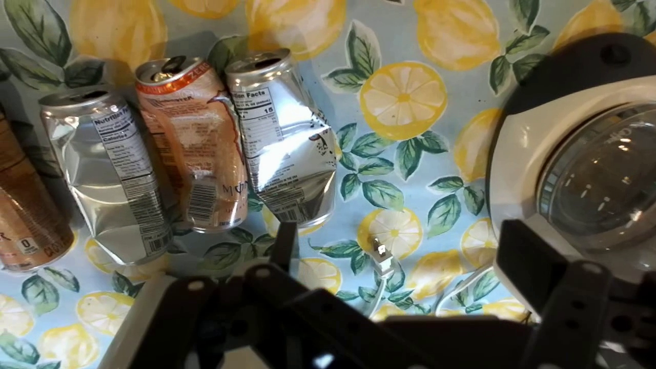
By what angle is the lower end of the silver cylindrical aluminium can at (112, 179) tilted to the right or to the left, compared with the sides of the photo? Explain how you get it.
Ends: lower (145, 262); upper (74, 88)
Result: Right by 22°.
